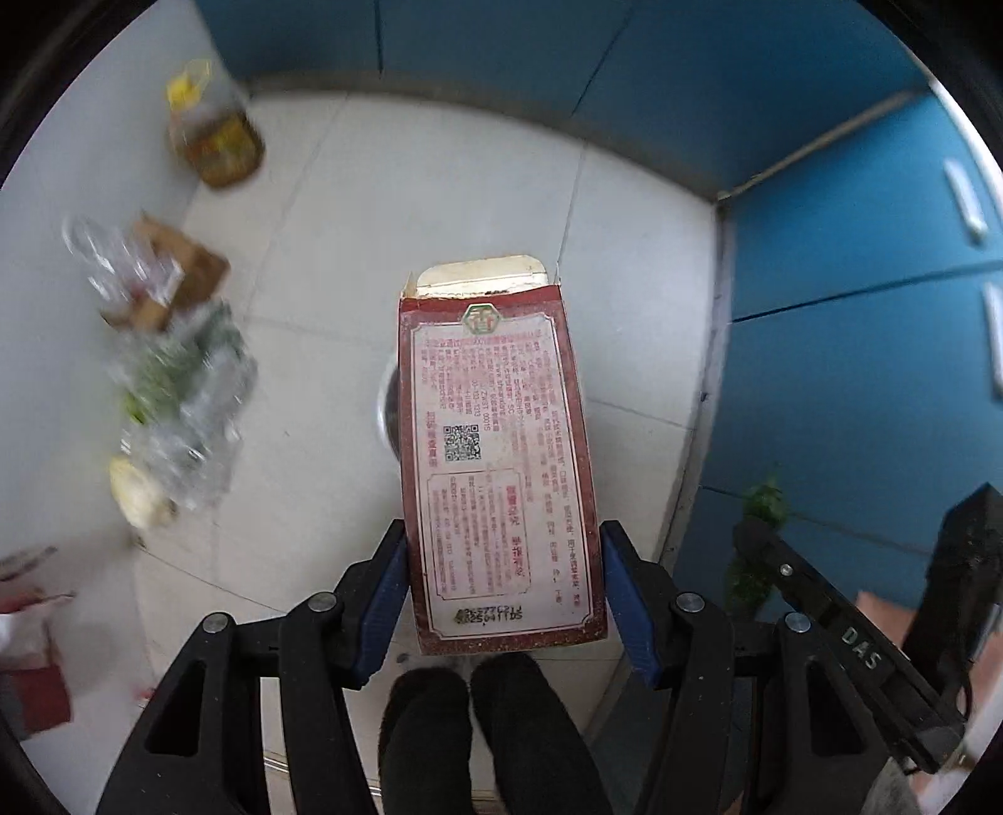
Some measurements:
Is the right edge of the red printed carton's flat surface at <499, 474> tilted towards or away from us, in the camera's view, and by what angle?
Towards by 1°
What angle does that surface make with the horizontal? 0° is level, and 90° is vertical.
19°
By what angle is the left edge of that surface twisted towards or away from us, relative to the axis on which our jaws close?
Away by 2°
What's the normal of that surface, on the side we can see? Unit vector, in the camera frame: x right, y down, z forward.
(-0.01, -0.28, -0.96)
